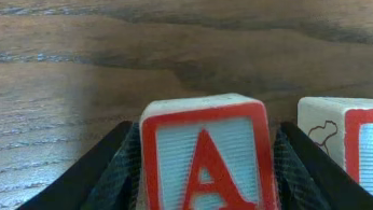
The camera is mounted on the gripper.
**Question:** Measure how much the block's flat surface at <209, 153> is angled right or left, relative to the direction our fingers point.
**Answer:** right by 7 degrees

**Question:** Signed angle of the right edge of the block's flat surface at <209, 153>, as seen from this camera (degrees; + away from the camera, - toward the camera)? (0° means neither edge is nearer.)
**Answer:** 7

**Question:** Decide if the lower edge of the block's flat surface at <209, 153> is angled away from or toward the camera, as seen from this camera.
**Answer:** away from the camera

